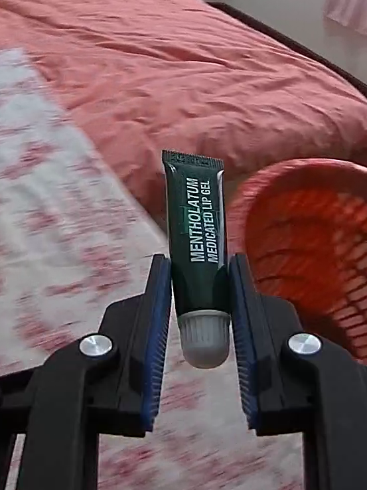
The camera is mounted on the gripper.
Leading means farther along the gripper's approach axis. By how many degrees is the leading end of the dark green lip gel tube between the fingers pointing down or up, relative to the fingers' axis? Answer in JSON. {"direction": "up", "degrees": 42}
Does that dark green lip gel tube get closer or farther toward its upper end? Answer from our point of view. Farther.
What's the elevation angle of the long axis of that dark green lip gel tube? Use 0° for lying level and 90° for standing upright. 19 deg.
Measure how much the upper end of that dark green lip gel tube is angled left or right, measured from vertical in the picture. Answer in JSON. {"direction": "left", "degrees": 5}
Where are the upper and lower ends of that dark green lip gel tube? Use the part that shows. (x=191, y=148) and (x=210, y=368)
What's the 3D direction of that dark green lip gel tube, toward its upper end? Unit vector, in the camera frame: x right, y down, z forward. x=-0.06, y=-0.93, z=0.36
